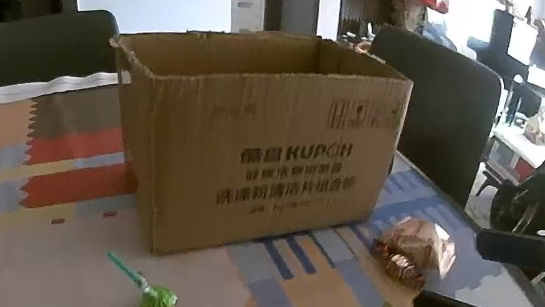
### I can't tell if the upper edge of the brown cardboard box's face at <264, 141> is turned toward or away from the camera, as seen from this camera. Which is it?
toward

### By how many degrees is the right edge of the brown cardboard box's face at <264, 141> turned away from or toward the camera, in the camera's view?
away by 28°

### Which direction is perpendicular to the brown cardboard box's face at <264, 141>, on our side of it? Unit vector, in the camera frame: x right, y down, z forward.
x=0.42, y=0.50, z=-0.76

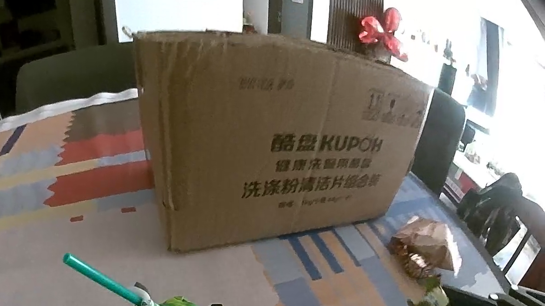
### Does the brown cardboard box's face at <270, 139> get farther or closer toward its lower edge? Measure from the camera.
farther

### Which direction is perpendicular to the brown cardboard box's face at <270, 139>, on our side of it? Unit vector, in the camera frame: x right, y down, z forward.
x=0.43, y=0.47, z=-0.77

